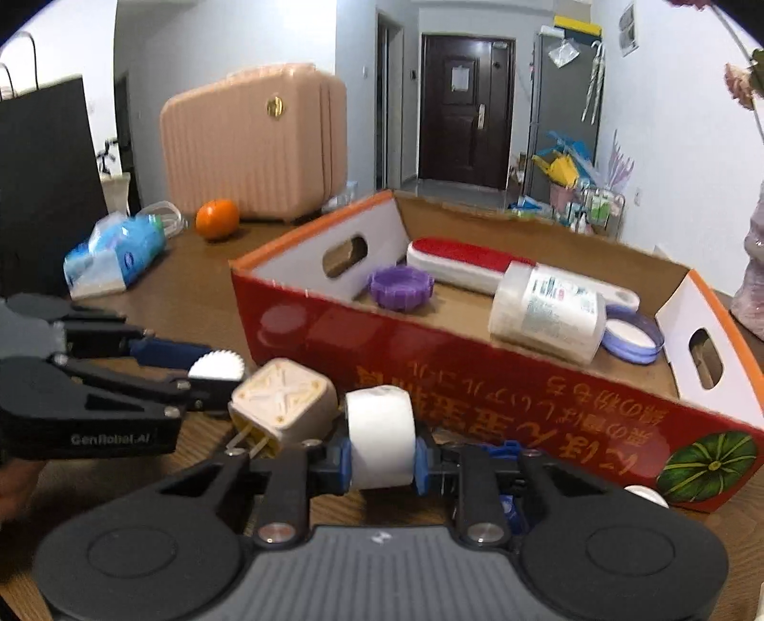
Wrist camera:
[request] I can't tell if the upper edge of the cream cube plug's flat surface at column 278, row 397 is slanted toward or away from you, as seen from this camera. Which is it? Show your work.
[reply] Normal (right, down, forward): (-0.01, -0.83, -0.55)
Result: away from me
